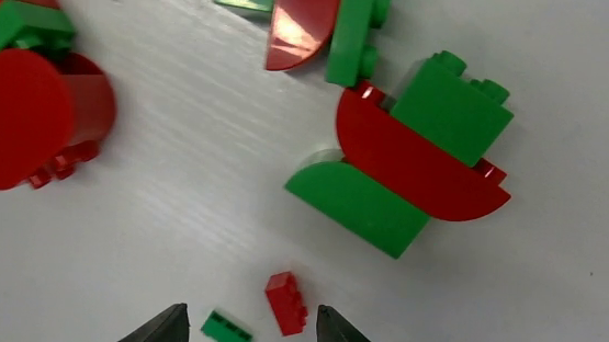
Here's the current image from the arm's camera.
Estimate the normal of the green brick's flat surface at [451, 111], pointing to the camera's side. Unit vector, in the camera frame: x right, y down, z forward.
(-0.11, 0.18, -0.98)
